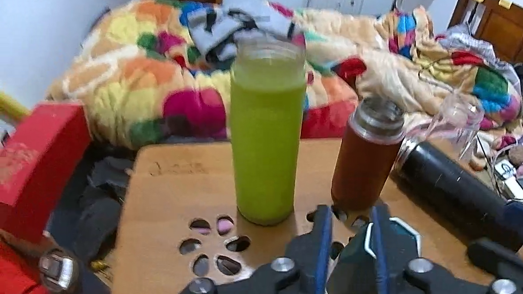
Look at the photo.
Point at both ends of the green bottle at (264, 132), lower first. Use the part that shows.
(268, 224) and (267, 39)
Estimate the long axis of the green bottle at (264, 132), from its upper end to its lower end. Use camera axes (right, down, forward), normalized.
(0.02, 0.79, 0.62)
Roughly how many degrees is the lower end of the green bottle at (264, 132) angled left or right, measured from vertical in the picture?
0 deg
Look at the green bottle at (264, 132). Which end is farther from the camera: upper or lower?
Lower
